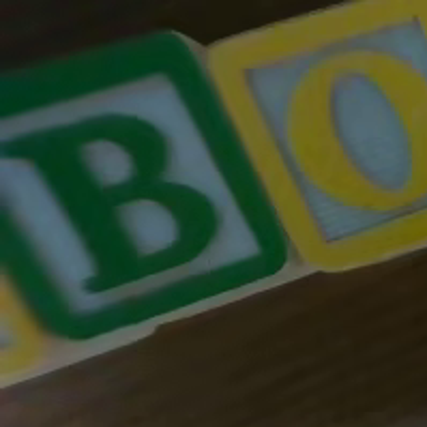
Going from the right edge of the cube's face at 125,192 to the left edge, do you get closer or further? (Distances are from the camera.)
further
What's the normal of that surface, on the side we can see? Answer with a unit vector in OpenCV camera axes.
x=-0.32, y=-0.03, z=-0.95
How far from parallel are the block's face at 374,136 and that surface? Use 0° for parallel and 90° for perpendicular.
0 degrees
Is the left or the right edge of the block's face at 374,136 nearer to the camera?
right
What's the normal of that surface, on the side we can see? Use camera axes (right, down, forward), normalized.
x=-0.32, y=-0.02, z=-0.95
